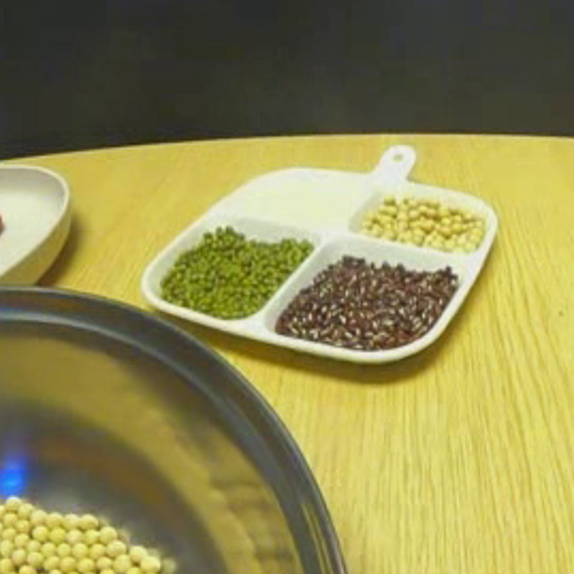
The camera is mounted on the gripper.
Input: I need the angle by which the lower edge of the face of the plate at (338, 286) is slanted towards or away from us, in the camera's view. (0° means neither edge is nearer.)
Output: 53 degrees towards us
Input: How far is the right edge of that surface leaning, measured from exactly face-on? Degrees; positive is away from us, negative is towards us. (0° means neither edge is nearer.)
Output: -7
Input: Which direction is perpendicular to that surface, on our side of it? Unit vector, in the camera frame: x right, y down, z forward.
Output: x=-0.12, y=-0.79, z=-0.60
